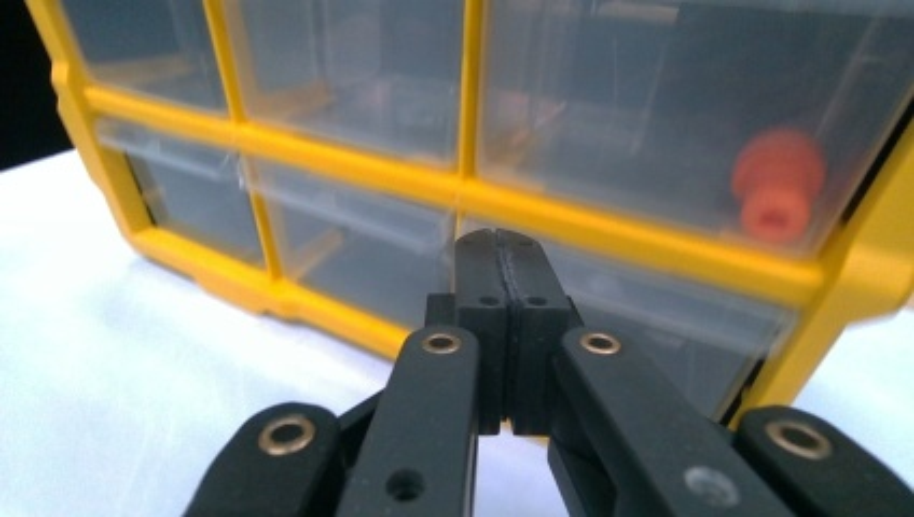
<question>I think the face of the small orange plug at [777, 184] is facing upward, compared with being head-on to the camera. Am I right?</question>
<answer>no</answer>
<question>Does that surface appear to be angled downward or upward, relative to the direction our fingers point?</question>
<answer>down</answer>
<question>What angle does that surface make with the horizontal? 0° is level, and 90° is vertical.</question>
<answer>87°</answer>
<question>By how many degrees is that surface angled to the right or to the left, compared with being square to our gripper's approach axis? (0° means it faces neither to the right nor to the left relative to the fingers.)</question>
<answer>29° left</answer>
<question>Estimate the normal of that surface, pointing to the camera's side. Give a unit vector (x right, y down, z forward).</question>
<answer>[-0.46, 0.46, -0.76]</answer>
